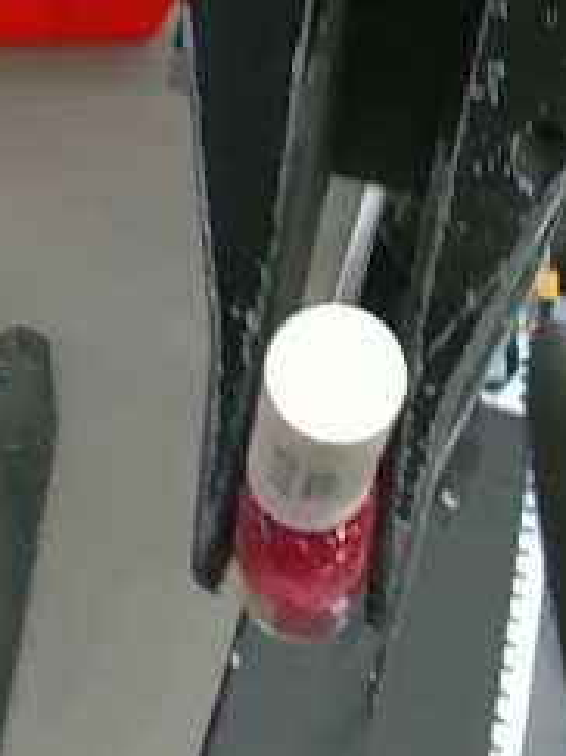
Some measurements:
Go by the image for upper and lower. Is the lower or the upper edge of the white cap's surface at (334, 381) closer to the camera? the lower edge
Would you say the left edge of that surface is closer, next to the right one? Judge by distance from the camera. yes
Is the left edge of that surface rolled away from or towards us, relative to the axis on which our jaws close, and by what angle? 7° towards us
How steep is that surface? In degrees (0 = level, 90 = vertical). 14°
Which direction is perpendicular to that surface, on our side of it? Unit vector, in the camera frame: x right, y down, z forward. (0.11, -0.33, -0.94)
